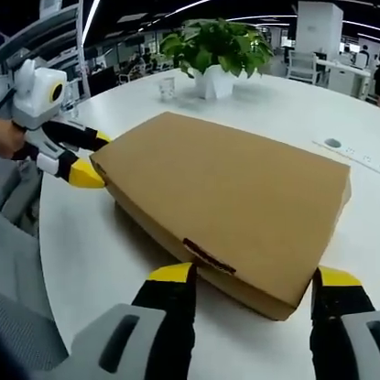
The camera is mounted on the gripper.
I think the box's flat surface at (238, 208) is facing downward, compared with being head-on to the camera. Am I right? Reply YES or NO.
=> NO
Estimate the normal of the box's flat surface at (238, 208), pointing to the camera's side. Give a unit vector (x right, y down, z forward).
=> x=-0.21, y=-0.73, z=-0.65
